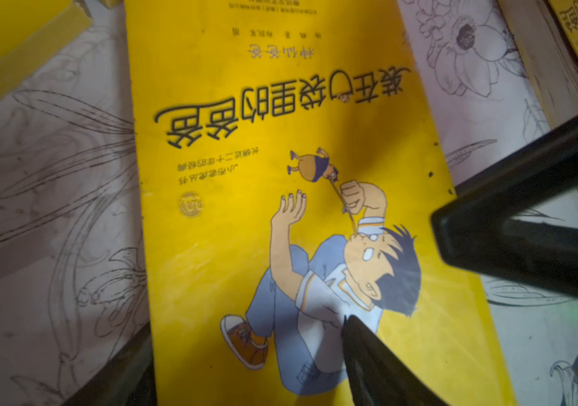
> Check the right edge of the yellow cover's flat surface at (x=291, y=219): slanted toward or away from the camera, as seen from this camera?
Away from the camera.
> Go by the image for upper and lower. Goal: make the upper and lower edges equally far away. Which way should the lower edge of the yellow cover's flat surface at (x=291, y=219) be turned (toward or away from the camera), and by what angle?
Turn it away from the camera by 4°.
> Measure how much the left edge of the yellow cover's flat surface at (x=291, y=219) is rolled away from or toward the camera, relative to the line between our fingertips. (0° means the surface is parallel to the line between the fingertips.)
Toward the camera by 10°.
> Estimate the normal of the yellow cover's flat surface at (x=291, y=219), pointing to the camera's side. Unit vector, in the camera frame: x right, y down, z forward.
[0.32, -0.13, -0.94]
